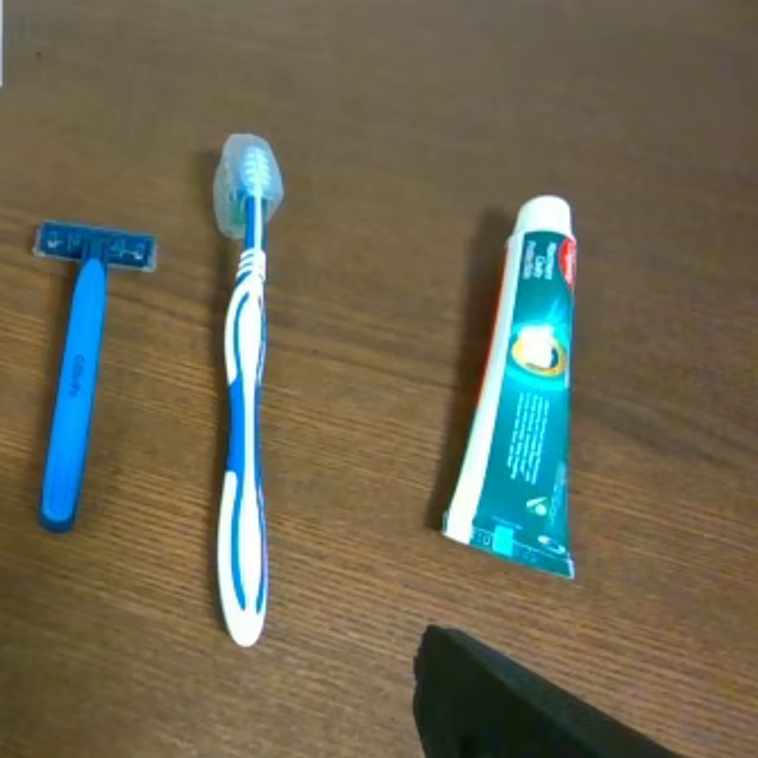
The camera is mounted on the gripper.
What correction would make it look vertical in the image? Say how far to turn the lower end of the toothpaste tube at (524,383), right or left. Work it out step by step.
Ends: lower (499,564); upper (550,196)
Result: turn it 8° right
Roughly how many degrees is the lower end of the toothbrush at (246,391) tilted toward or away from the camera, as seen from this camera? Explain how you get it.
Ends: lower (240,644); upper (249,133)
Axis, upper to lower (right, down, forward): [0.07, 0.84, -0.54]
Result: 36° toward
